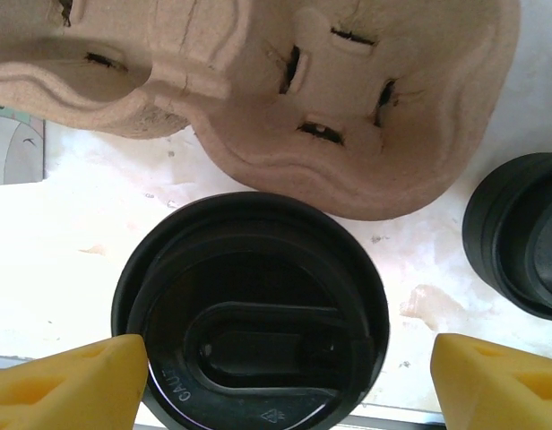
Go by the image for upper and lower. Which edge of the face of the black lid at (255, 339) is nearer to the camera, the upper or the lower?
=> the upper edge
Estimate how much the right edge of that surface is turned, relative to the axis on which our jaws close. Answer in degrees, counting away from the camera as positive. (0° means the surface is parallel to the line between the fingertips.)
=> -1
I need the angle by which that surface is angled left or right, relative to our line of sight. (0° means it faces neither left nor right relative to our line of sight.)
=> 6 deg left
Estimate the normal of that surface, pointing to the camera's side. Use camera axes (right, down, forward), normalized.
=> x=-0.05, y=0.16, z=-0.99
